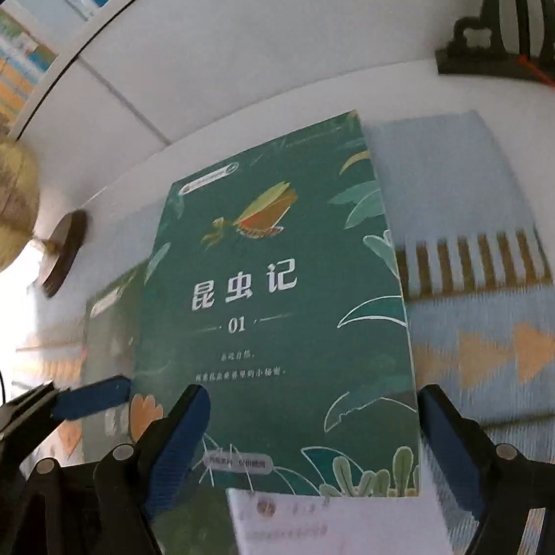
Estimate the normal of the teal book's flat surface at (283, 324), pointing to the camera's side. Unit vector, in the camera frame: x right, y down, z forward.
[-0.46, -0.42, -0.78]
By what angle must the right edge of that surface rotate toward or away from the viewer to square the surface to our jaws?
Turn it 22 degrees away from the viewer.
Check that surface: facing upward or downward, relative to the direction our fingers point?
Upward.
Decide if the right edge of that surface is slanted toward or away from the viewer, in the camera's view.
Toward the viewer.
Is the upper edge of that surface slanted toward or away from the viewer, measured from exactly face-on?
Away from the viewer.
